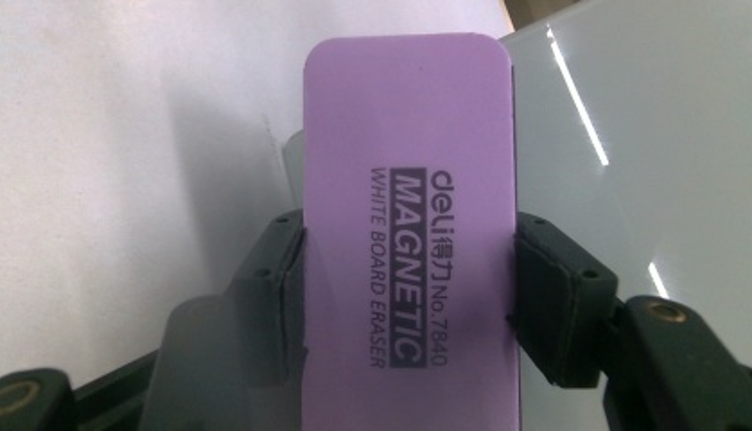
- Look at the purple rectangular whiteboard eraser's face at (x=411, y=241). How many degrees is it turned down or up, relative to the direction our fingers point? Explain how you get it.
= Normal (right, down, forward): [-0.04, -0.04, -1.00]
Fingers: [-0.02, -0.30, 0.96]
Result: 20 degrees up.
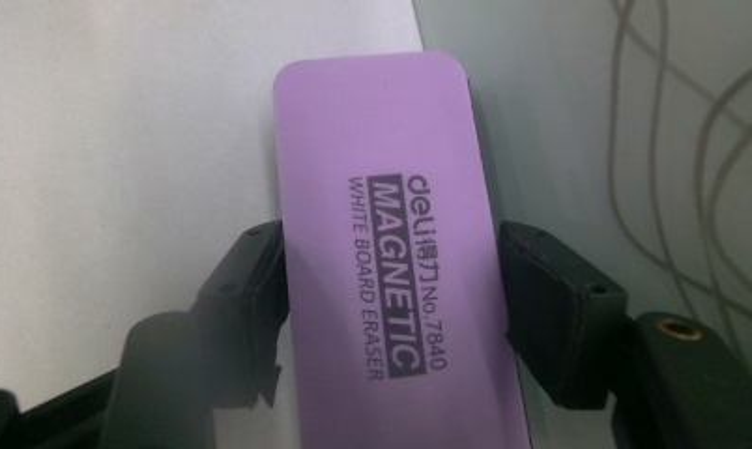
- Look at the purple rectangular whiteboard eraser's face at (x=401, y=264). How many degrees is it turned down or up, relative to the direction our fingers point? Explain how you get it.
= Normal (right, down, forward): [0.07, -0.18, -0.98]
Fingers: [-0.05, -0.30, 0.95]
Result: 28 degrees up.
